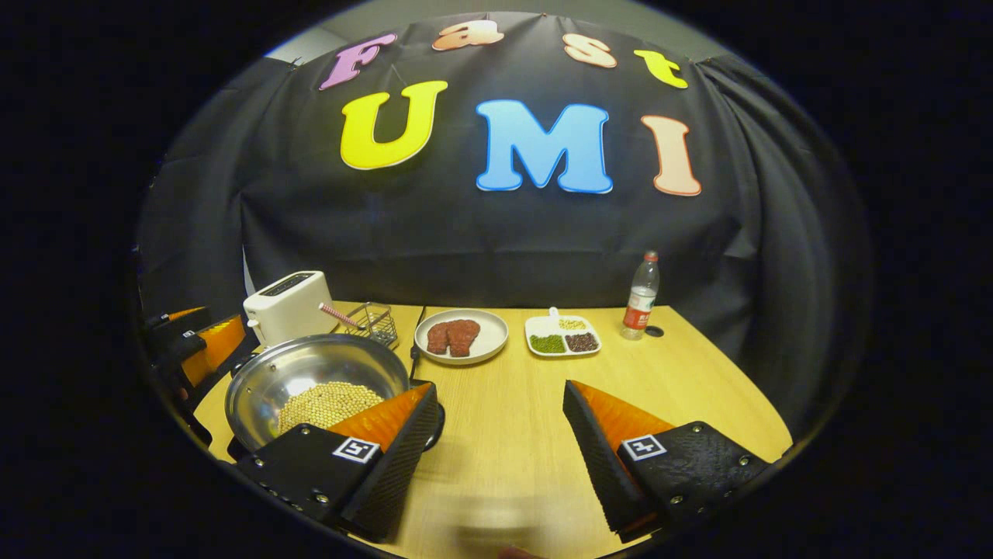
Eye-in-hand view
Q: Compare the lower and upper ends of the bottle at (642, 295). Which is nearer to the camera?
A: Upper.
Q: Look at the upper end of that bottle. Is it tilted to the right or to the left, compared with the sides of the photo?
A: Right.
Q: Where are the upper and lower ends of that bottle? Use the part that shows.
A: (652, 250) and (629, 339)
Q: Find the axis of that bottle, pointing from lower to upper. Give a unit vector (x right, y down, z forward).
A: x=0.09, y=-0.97, z=-0.23
